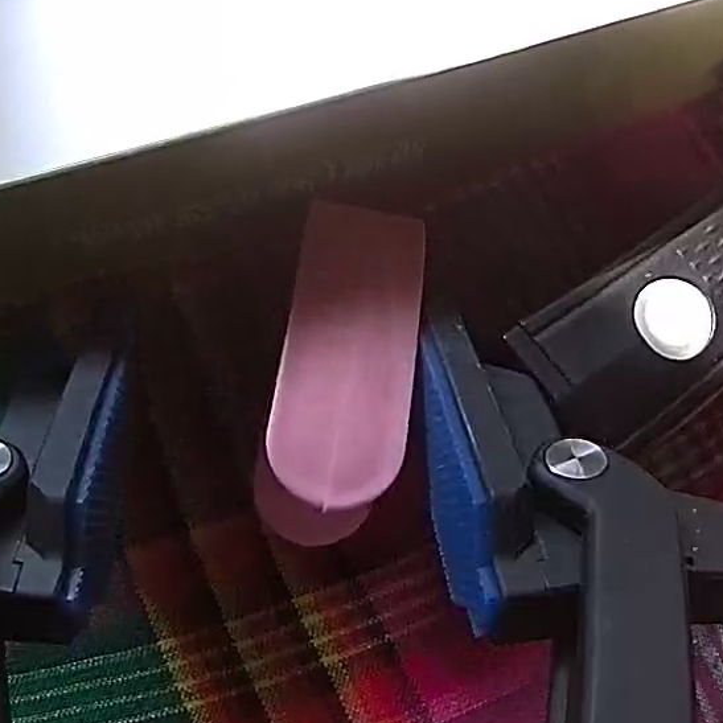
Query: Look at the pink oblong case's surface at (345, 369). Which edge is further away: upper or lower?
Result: the upper edge
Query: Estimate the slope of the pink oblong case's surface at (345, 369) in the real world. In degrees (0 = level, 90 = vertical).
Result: 5 deg
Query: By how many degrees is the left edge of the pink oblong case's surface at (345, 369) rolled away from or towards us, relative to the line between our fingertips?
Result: towards us by 2 deg
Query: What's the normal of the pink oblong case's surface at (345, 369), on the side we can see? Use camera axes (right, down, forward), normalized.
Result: [0.14, -0.39, -0.91]
